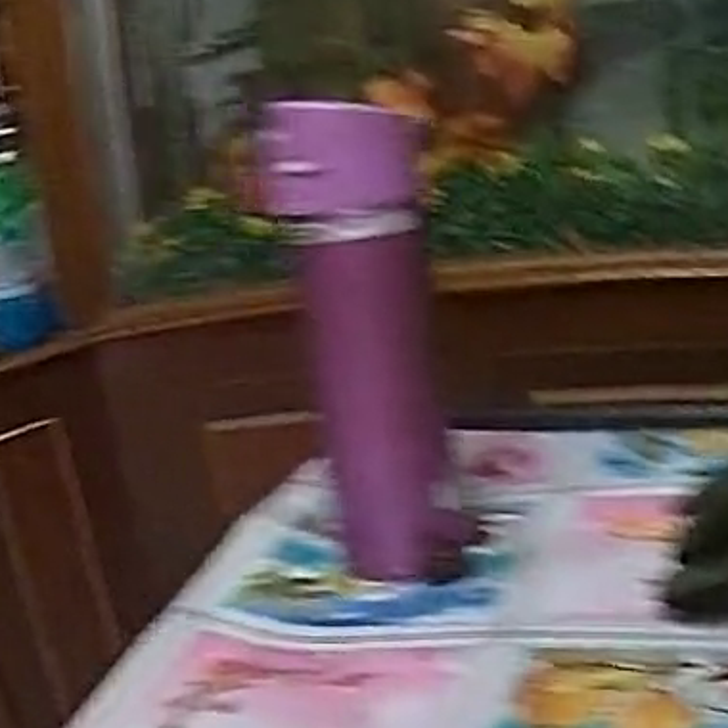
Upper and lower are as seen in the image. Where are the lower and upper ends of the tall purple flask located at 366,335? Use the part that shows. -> 404,582 and 336,91
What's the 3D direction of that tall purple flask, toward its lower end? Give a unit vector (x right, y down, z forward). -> x=0.15, y=0.96, z=0.25
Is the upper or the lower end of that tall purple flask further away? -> lower
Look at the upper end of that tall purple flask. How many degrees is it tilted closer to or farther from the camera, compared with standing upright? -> 1 degree closer
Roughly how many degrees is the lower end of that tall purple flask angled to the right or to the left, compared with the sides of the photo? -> 8 degrees right
